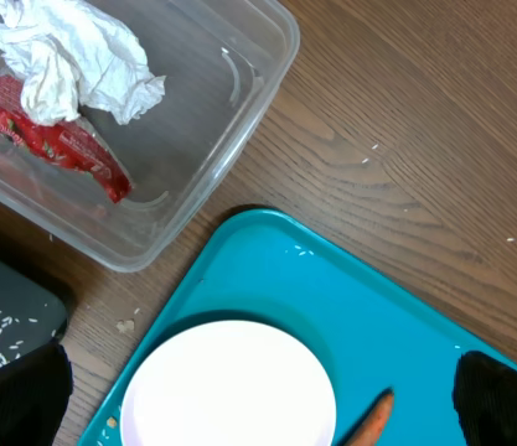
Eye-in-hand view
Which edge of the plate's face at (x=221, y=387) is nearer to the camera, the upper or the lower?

the upper edge

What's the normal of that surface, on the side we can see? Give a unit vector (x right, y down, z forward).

[0.09, 0.13, -0.99]

